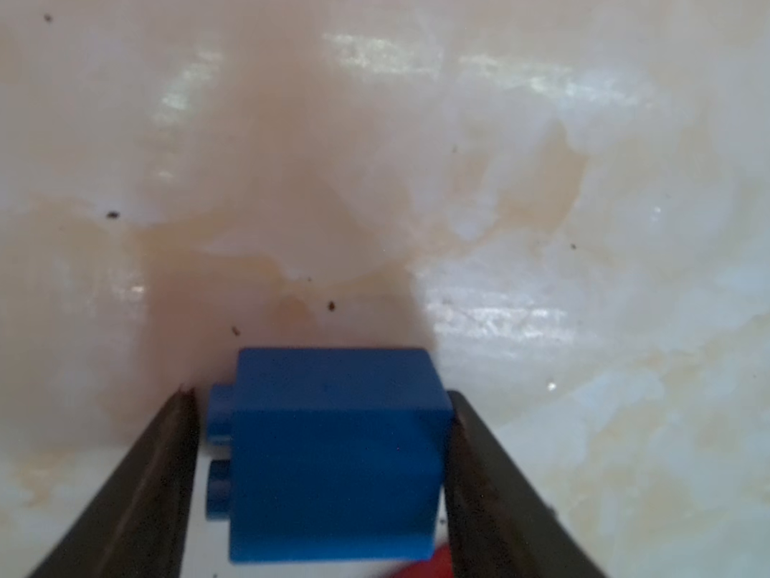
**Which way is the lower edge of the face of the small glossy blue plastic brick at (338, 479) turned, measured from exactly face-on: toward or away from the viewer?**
away from the viewer

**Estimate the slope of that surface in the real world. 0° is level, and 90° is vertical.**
5 degrees

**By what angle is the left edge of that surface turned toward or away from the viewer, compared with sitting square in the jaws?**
3 degrees toward the viewer

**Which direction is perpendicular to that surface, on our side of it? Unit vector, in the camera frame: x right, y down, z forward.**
[0.19, 0.42, -0.89]

